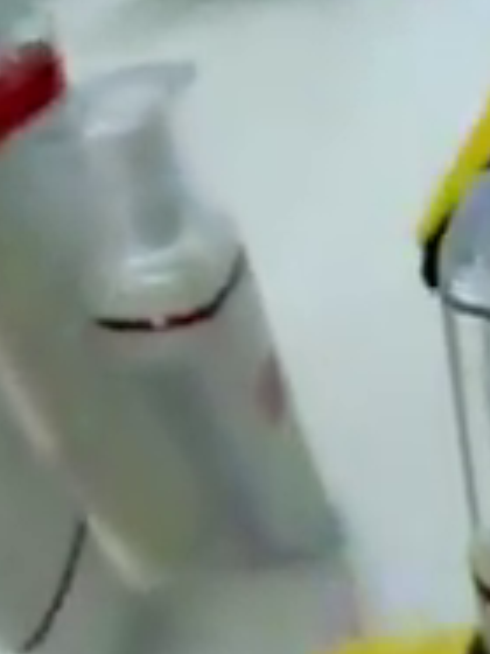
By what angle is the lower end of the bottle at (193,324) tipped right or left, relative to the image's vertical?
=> right by 22 degrees
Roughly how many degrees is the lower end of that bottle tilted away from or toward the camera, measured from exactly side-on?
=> away from the camera by 31 degrees
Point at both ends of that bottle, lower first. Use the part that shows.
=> (307,563) and (108,75)
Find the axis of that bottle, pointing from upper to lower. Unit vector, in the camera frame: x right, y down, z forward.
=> (0.32, 0.81, 0.49)
